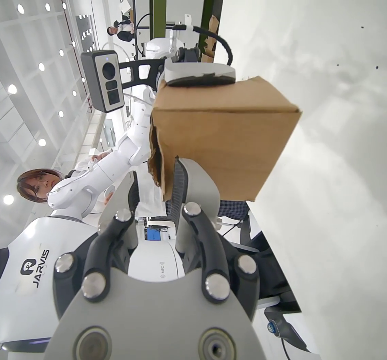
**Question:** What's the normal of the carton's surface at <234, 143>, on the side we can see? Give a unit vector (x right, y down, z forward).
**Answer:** x=0.06, y=0.69, z=-0.72

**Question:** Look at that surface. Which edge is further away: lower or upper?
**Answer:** the lower edge

